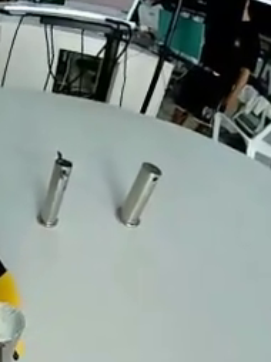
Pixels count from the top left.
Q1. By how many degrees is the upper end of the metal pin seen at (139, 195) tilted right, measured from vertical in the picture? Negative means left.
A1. 26

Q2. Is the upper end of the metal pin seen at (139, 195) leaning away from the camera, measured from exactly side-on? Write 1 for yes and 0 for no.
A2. 0

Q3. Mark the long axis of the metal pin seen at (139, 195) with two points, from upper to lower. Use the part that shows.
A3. (153, 165) and (124, 224)

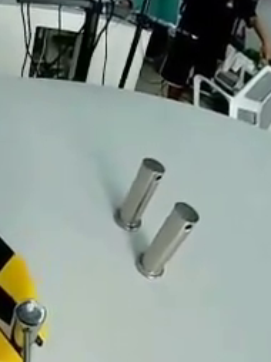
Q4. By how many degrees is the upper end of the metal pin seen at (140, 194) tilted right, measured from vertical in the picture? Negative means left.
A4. 28

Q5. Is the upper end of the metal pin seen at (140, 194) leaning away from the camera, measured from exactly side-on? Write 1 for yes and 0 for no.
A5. 0

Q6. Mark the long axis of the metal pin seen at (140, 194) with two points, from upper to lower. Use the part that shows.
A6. (157, 160) and (122, 227)

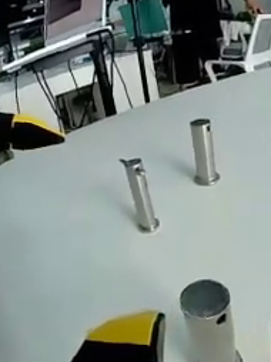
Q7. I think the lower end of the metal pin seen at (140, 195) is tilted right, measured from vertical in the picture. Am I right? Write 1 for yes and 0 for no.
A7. 1

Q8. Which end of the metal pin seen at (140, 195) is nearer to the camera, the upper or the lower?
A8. The upper end

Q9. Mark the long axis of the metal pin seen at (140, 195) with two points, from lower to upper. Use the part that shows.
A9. (149, 232) and (132, 157)

